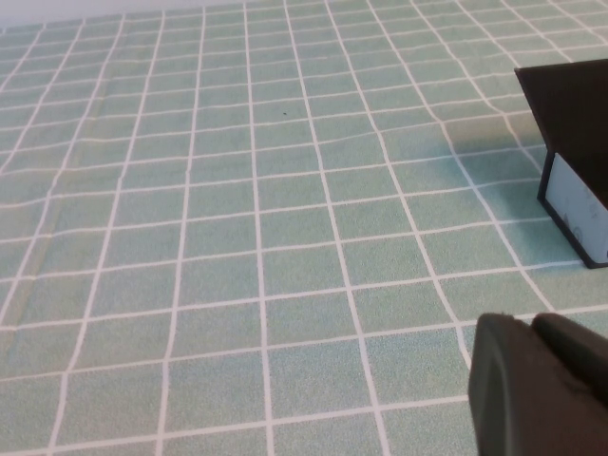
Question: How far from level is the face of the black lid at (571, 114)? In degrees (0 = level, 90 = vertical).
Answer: 17 degrees

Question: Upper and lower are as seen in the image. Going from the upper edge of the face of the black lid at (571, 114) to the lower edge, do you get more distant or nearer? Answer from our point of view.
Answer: Nearer

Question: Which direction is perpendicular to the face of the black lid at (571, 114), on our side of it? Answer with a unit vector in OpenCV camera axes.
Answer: (-0.14, -0.56, -0.82)

